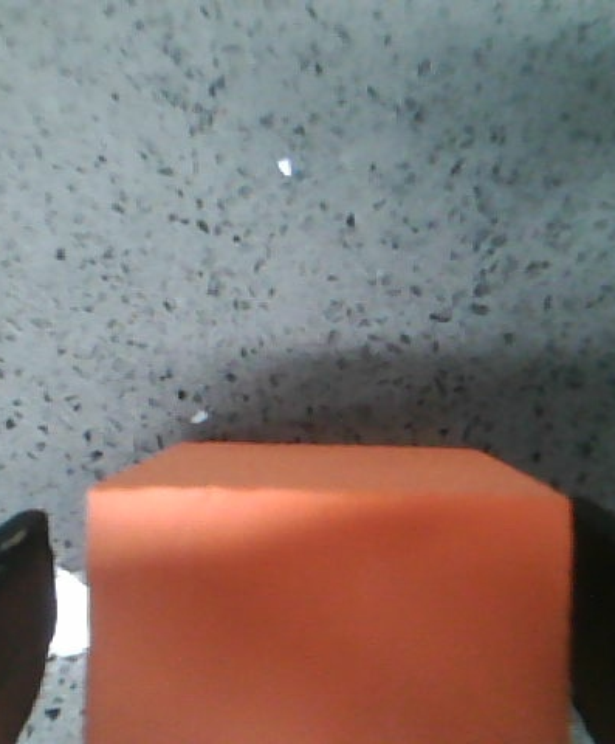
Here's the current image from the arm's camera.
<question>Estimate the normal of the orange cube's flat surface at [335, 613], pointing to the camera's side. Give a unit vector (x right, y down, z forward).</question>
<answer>(-0.02, -0.06, -1.00)</answer>
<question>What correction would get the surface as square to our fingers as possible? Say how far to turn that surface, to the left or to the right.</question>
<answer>Turn it to the right by 1 degree</answer>
